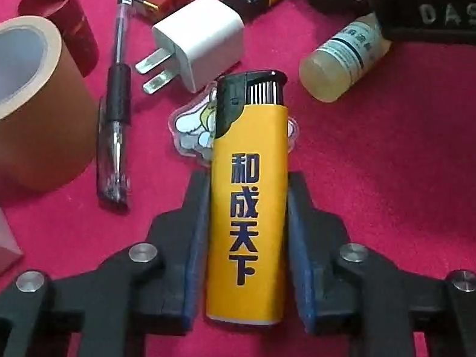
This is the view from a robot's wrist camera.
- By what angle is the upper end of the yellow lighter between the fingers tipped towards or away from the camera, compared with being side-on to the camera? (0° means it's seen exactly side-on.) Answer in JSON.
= {"direction": "away", "degrees": 7}
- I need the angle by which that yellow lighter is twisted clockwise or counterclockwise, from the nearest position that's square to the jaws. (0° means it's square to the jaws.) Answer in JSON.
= {"direction": "clockwise", "degrees": 3}
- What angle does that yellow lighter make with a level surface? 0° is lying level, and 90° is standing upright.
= 14°.
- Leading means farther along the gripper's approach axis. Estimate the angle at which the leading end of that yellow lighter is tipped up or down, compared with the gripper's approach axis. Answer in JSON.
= {"direction": "up", "degrees": 53}
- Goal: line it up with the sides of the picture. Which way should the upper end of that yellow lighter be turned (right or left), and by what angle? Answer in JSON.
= {"turn": "left", "degrees": 2}
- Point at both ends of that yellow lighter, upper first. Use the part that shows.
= column 252, row 70 and column 242, row 325
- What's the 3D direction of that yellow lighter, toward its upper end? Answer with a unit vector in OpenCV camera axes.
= x=0.05, y=-0.99, z=0.16
